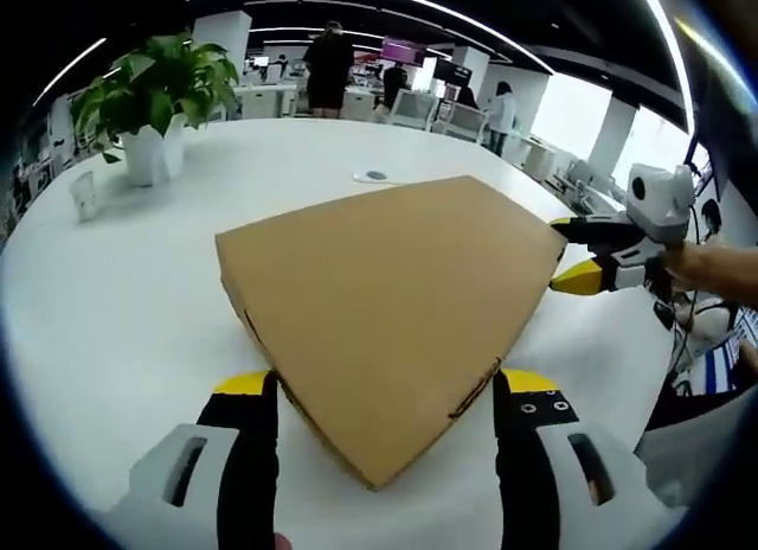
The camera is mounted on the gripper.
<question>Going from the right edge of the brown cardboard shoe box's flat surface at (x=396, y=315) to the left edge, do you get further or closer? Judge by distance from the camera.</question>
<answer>closer</answer>
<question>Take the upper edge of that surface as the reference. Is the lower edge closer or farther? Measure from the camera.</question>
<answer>closer</answer>
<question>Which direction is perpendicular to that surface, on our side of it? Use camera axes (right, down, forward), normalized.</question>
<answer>x=0.17, y=-0.71, z=-0.69</answer>
